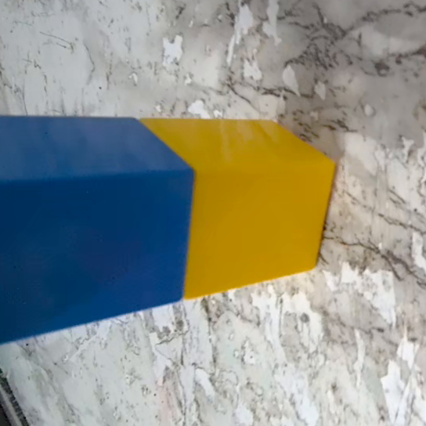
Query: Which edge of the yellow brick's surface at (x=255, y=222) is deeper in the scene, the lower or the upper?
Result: Lower
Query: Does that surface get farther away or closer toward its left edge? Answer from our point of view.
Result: Closer
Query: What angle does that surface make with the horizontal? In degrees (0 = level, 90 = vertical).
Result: 89 degrees
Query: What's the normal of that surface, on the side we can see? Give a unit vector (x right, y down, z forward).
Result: [0.48, 0.40, -0.78]
